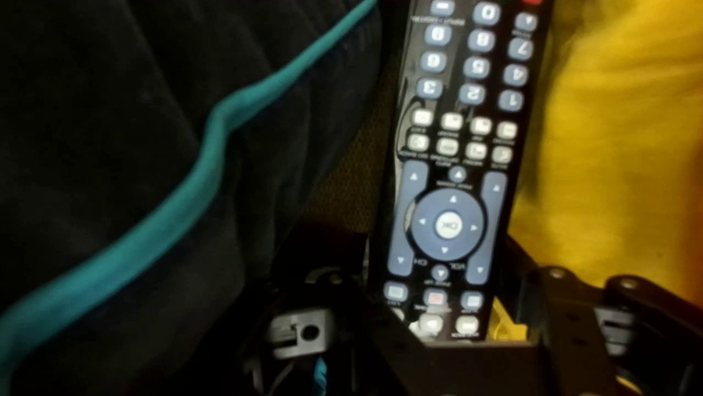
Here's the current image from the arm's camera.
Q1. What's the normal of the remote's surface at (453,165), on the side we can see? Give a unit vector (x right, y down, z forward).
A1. [-0.04, 0.14, -0.99]

